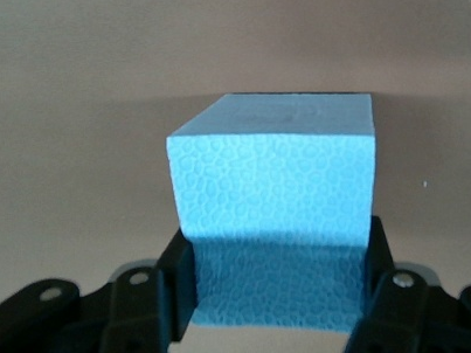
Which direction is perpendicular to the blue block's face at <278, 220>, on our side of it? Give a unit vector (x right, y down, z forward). [-0.22, 0.43, -0.88]
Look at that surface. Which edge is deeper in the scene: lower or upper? lower
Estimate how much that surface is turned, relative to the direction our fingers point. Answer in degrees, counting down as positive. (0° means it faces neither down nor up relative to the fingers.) 6
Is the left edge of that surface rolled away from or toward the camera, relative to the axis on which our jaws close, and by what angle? away by 4°
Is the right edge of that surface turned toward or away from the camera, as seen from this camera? toward
